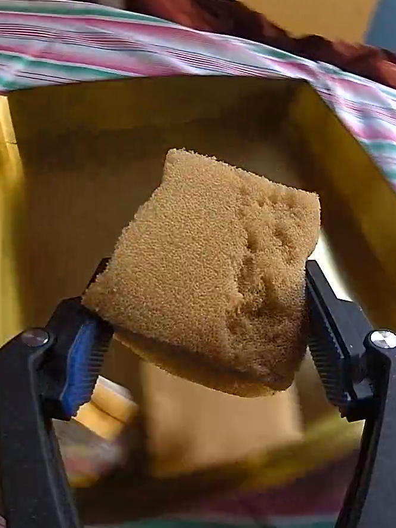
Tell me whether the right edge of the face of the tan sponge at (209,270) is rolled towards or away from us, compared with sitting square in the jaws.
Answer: Away
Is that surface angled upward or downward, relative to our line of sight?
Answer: Up
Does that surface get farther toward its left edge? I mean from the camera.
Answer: No
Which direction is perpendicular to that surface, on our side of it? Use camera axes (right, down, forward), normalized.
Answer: x=0.17, y=-0.42, z=-0.89
